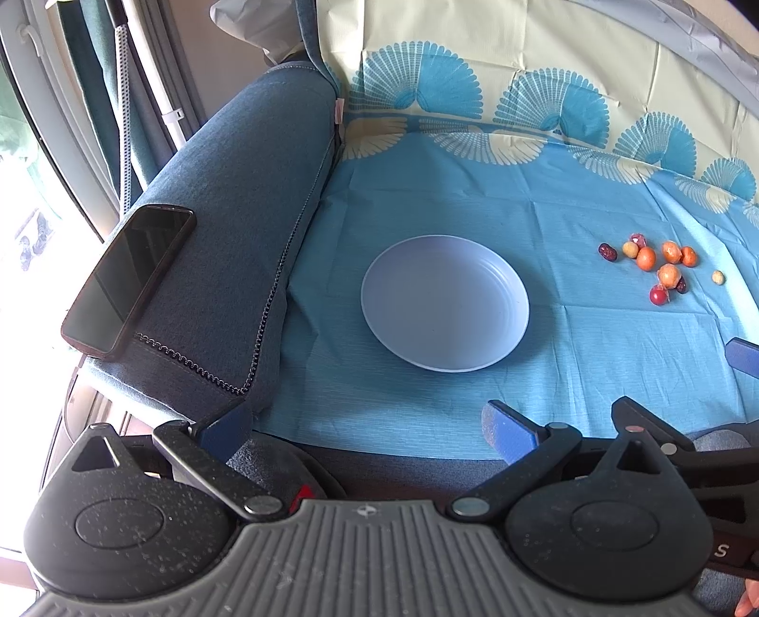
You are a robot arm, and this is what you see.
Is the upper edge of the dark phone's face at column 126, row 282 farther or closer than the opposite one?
farther
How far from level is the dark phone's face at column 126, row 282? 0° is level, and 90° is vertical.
12°
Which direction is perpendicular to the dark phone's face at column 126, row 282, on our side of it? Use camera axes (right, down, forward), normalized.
(0.17, -0.53, -0.83)
